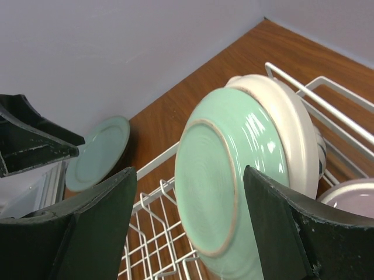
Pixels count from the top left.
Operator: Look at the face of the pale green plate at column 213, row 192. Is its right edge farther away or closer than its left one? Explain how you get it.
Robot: Normal (right, down, forward): x=-0.90, y=-0.03, z=-0.42
Result: Closer.
